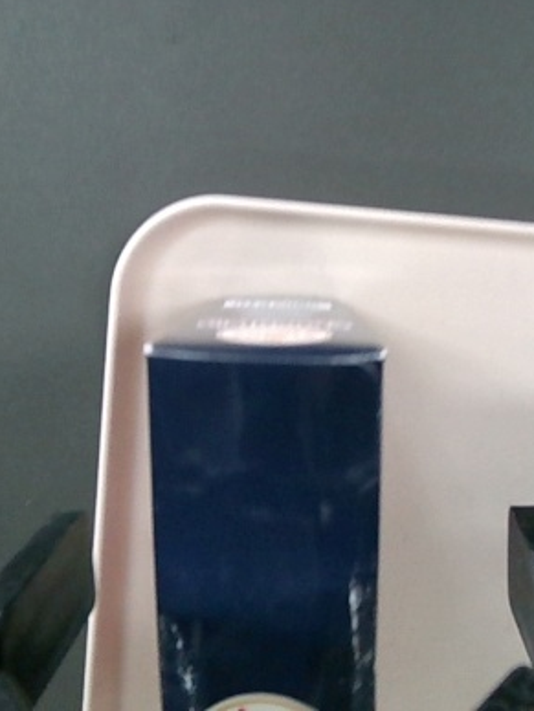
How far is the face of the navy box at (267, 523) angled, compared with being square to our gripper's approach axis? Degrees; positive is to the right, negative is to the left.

2

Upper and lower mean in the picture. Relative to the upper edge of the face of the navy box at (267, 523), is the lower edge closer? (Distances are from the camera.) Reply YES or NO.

NO

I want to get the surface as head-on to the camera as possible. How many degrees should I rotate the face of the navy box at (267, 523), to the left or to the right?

turn it to the right by 4 deg

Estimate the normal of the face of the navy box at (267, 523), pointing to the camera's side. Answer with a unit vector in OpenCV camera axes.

x=-0.07, y=0.23, z=-0.97

